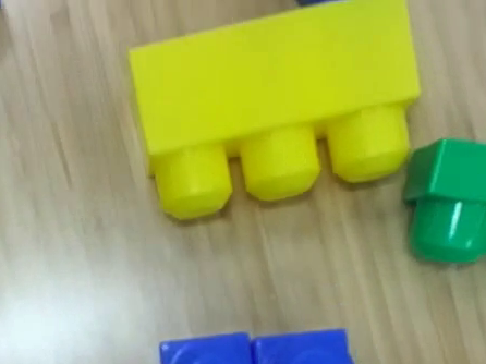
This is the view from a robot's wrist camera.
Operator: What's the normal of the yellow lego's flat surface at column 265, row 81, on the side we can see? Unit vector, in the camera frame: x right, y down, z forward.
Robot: (0.14, -0.17, -0.98)
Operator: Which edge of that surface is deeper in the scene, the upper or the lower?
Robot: upper
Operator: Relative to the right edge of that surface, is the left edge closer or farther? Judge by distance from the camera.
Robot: closer
